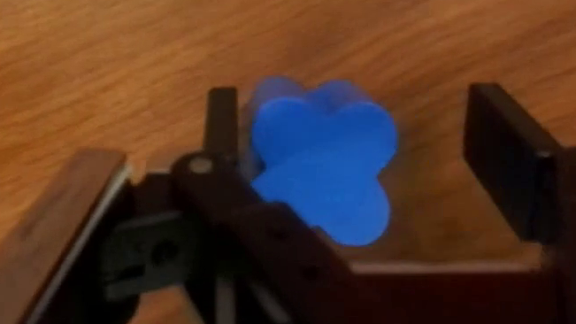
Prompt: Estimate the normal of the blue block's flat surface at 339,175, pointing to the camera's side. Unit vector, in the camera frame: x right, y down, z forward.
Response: x=0.15, y=0.28, z=-0.95

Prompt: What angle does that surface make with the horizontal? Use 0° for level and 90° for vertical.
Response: 7°.

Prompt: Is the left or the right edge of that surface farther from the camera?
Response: Right.

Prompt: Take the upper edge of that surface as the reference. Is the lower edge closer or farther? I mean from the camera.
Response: Farther.

